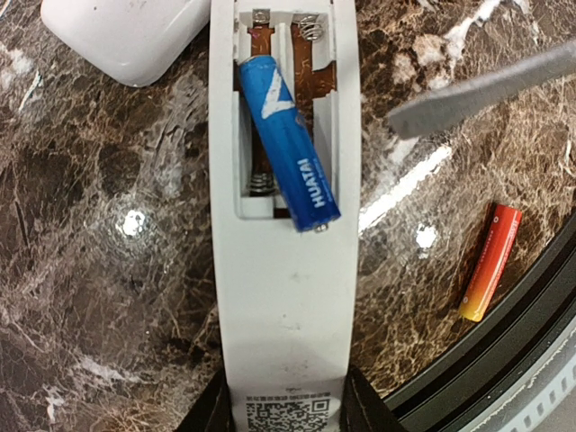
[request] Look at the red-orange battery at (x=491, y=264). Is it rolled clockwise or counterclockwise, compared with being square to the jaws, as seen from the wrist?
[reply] clockwise
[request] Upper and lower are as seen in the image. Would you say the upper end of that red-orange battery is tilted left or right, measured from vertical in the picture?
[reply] right
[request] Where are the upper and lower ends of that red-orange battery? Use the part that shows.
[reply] (x=510, y=208) and (x=467, y=318)
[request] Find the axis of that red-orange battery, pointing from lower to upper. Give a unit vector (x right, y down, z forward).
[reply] x=0.31, y=-0.94, z=-0.13
